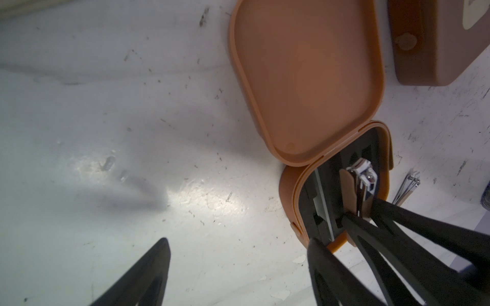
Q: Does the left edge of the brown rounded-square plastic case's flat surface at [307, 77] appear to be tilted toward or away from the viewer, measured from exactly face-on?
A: Toward
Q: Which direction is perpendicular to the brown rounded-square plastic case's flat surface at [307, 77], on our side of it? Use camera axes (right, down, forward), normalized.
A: x=0.36, y=0.23, z=-0.90
